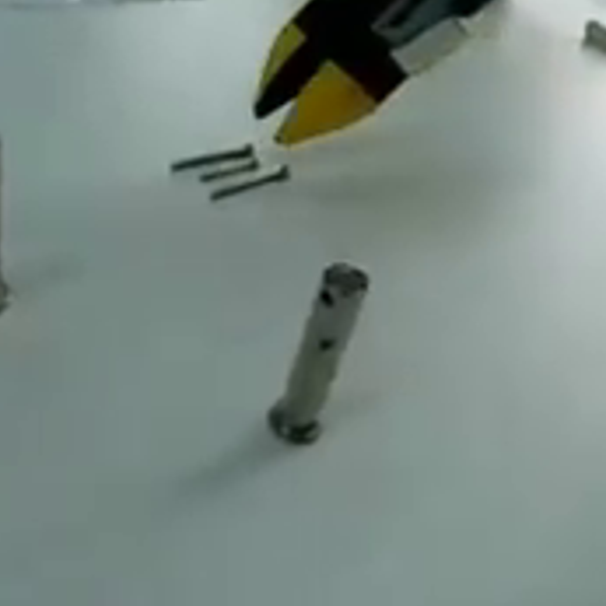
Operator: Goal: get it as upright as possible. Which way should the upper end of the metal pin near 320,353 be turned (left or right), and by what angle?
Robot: 0 degrees.
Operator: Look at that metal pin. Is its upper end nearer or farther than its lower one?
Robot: Nearer.
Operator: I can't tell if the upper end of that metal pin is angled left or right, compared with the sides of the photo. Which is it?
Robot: Right.
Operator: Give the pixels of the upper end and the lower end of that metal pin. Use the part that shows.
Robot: 351,265 and 288,441
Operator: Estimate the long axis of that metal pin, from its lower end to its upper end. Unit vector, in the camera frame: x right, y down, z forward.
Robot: (0.24, -0.75, -0.62)
